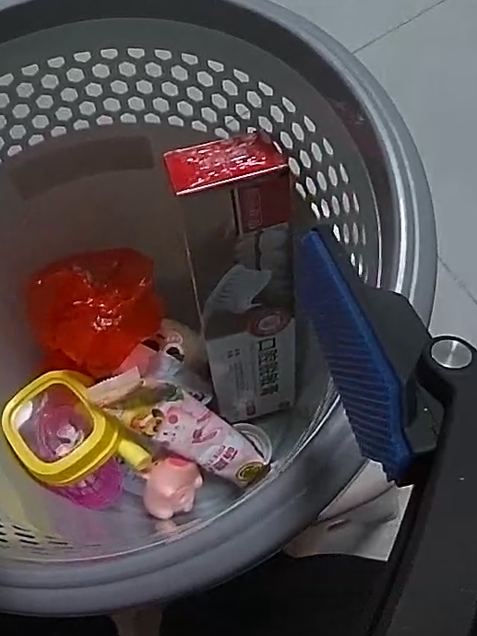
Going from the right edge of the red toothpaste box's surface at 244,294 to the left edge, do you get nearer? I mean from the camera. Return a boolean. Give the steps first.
Normal (right, down, forward): (0.24, 0.73, -0.64)
Result: True
